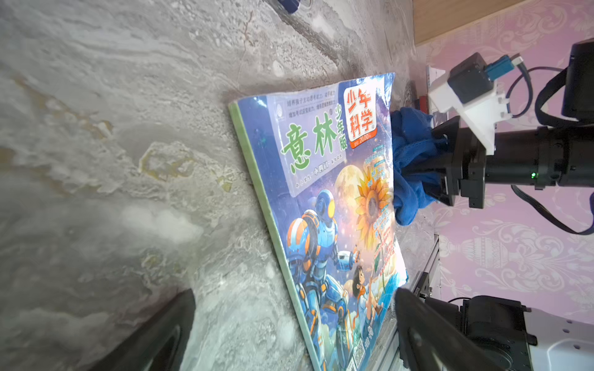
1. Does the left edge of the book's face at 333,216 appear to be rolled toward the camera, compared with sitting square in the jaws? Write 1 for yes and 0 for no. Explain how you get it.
Normal (right, down, forward): [0.72, 0.02, -0.69]
Line between the fingertips: [1.00, 0.00, 0.01]
Result: 1
